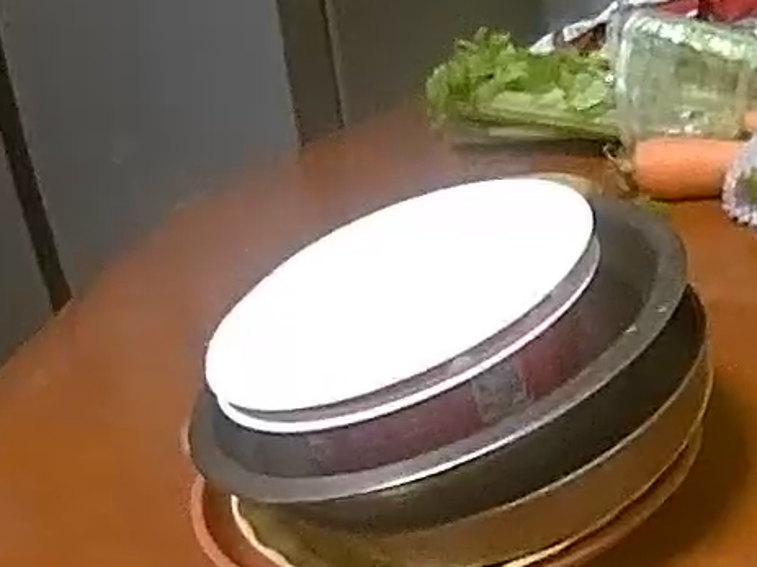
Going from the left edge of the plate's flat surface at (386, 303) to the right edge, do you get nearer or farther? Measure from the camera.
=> nearer
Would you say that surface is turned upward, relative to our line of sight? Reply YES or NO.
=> YES
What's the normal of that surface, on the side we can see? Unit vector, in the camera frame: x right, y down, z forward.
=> [-0.39, -0.83, -0.40]
